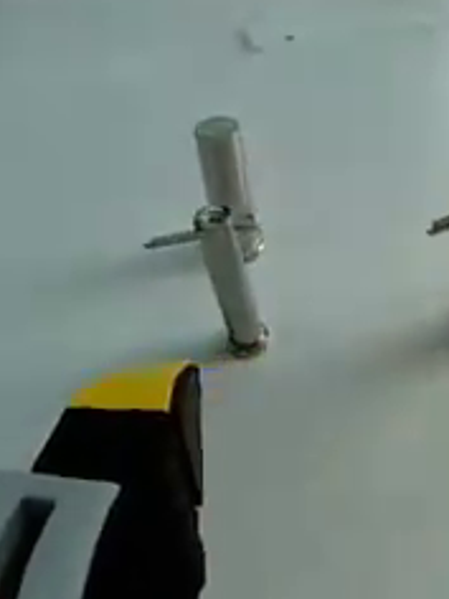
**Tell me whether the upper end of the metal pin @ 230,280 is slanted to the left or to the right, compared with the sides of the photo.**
Left

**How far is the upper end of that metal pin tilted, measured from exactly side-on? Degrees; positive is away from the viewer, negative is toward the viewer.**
-44

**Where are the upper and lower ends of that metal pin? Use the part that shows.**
209,206 and 254,354

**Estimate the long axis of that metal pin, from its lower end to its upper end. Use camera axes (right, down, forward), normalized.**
[-0.22, -0.68, -0.70]

